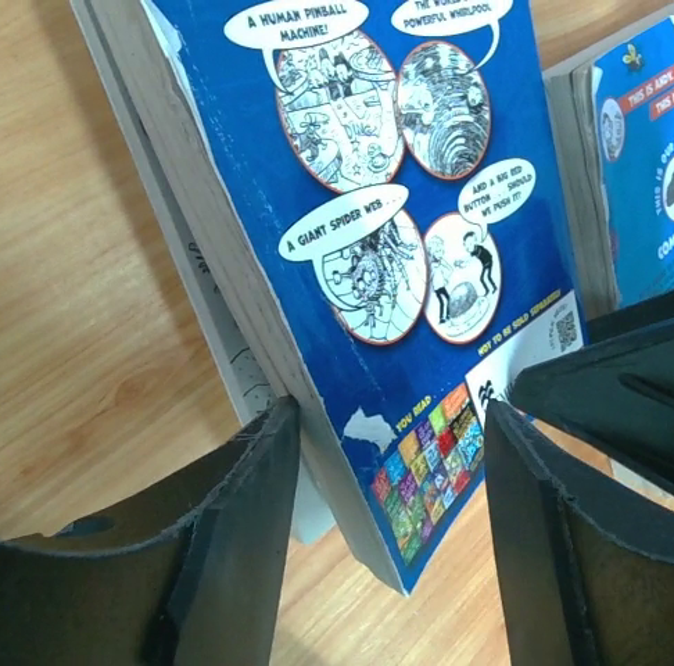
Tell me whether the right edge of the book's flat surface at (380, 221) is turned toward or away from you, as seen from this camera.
away

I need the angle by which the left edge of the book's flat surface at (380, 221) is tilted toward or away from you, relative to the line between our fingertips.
45° toward

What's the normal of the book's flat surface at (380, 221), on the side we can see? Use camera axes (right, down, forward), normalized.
(0.64, -0.01, -0.77)

